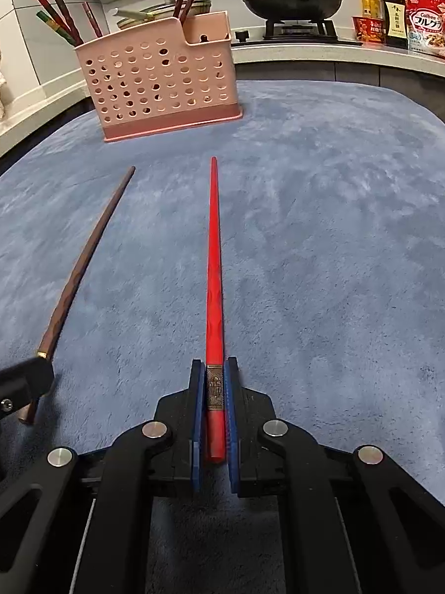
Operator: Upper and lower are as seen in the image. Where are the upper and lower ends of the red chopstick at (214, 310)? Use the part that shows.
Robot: (214, 157) and (215, 463)
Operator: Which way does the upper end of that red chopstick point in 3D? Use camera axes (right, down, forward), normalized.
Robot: (-0.02, -0.75, 0.66)
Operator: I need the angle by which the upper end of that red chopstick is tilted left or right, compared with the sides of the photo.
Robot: 0 degrees
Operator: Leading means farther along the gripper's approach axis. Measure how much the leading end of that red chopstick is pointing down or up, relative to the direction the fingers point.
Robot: up by 34 degrees
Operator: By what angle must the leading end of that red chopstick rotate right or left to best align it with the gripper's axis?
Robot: 0 degrees
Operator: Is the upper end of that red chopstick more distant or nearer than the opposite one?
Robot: more distant
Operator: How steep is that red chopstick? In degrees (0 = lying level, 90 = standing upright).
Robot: 2 degrees
